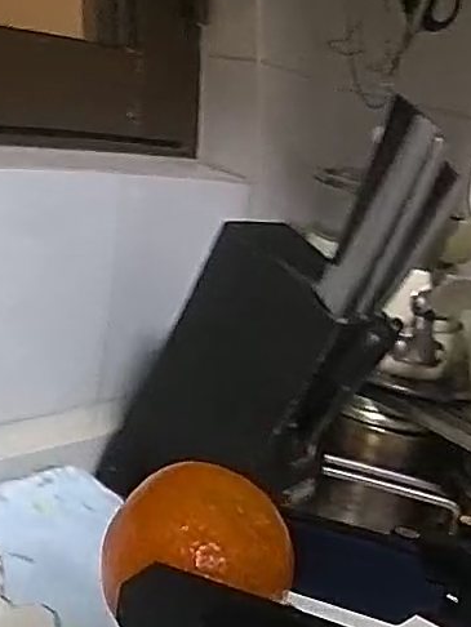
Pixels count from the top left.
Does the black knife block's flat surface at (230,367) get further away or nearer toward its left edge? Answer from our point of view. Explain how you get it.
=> Normal (right, down, forward): (-0.56, 0.08, -0.82)
Result: further away
